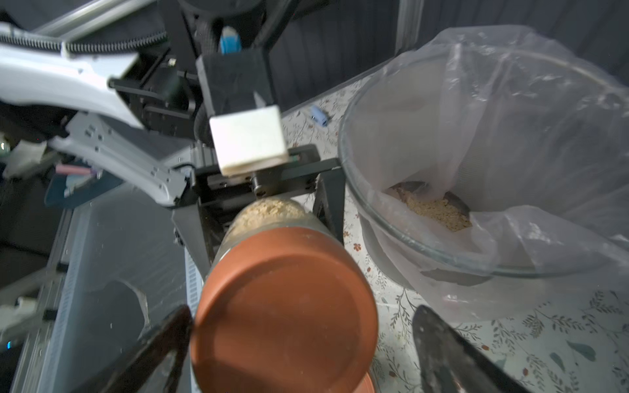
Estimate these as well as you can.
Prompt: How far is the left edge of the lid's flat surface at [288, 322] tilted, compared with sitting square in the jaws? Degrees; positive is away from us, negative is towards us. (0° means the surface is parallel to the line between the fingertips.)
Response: -11

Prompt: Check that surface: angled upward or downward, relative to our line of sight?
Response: Down.

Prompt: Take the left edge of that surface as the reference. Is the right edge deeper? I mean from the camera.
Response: Yes.

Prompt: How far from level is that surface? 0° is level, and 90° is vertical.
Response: 47 degrees.

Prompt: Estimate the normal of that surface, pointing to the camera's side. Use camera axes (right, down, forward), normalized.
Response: [0.23, 0.19, -0.95]

